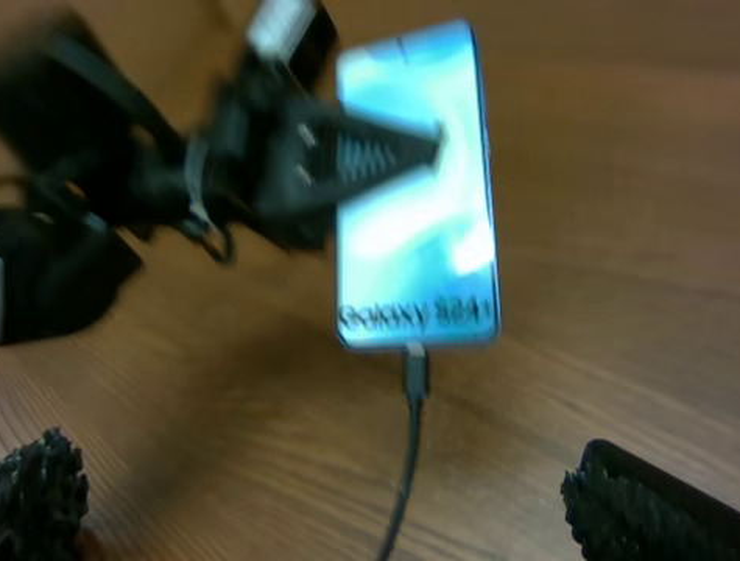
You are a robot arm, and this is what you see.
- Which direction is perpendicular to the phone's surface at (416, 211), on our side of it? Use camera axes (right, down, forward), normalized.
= (-0.24, -0.22, -0.94)
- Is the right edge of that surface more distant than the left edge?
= Nope.
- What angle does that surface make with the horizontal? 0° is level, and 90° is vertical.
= 20 degrees.
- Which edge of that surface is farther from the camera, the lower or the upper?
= The upper edge.
